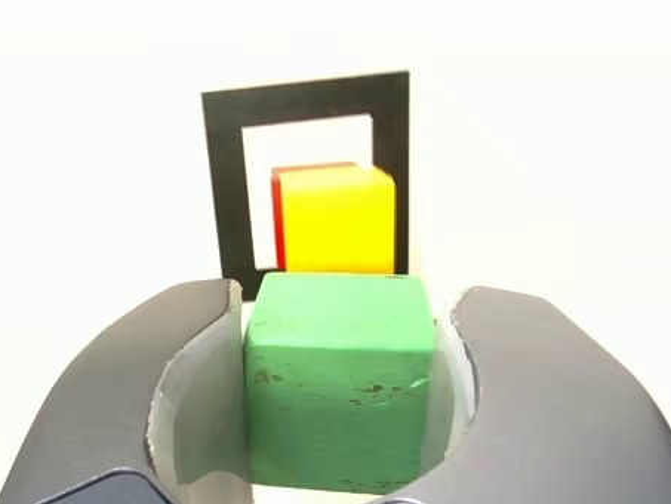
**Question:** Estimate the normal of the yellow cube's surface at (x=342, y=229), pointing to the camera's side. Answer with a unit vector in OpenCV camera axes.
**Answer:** [0.13, 0.24, -0.96]

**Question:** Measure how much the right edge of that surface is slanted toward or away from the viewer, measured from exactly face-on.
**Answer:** Away from the viewer by 9°

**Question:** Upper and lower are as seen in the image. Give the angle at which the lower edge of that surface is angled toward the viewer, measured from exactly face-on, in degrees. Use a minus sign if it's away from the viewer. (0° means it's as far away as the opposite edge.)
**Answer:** -12

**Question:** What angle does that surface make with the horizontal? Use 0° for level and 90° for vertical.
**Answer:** 1°

